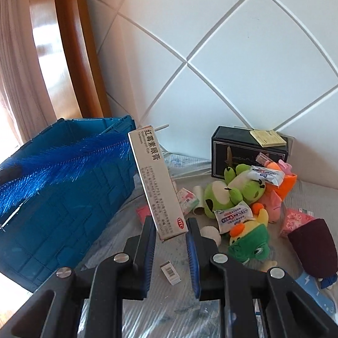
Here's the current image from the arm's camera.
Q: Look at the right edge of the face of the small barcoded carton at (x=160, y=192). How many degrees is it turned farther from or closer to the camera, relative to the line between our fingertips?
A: Farther from the camera by 2°.
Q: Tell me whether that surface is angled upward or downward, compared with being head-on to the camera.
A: Upward.
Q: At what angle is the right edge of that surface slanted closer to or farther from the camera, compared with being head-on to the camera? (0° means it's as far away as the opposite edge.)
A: 0°.
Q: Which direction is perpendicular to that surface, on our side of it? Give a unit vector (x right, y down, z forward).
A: [0.05, -0.33, -0.94]
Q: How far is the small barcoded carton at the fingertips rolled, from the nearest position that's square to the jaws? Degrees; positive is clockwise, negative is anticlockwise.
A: -20
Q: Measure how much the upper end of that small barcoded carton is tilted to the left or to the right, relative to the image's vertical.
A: To the left by 17°.
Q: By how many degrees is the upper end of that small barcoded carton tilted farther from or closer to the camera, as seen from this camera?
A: Farther from the camera by 16°.
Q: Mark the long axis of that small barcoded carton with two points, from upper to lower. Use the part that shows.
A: (x=140, y=128) and (x=173, y=237)
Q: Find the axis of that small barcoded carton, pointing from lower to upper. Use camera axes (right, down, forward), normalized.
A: [-0.30, -0.91, 0.30]
